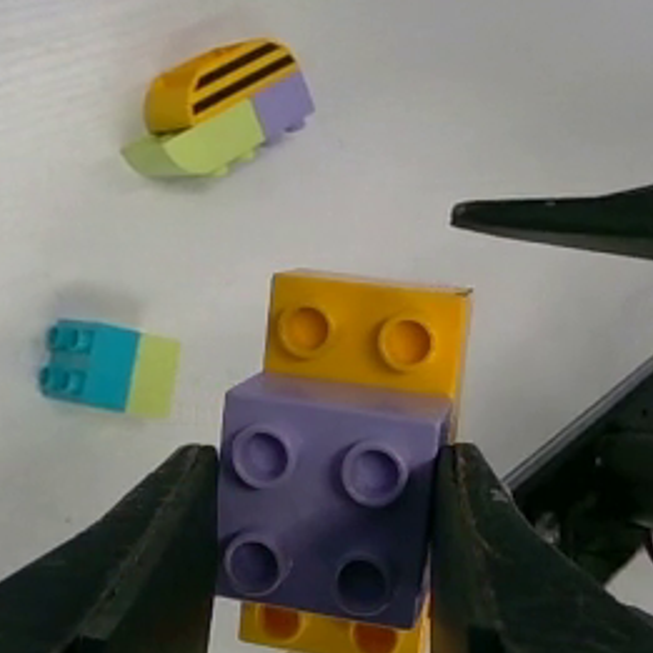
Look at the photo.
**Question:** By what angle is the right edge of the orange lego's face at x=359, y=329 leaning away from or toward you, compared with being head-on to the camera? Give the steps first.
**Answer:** Normal (right, down, forward): (-0.19, -0.05, -0.98)
Result: 9 degrees toward me

